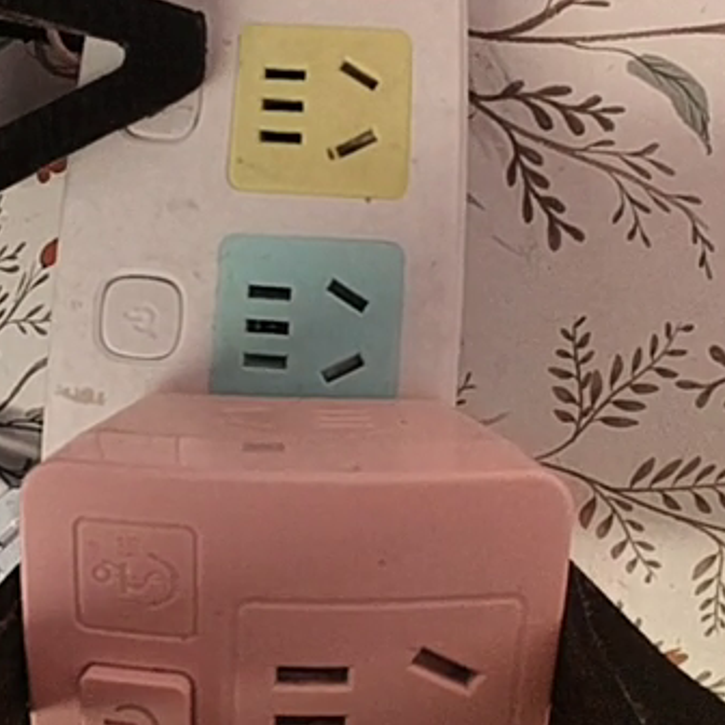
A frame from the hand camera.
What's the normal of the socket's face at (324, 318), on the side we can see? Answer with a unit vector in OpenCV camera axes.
(-0.03, -0.11, -0.99)
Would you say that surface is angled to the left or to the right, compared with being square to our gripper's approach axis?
Left
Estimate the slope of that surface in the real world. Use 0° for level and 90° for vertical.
16 degrees
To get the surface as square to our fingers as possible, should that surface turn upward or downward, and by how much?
Turn it down by 44 degrees
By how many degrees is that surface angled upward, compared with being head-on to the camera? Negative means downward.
10
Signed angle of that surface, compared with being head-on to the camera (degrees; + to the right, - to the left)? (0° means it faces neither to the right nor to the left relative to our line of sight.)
-4
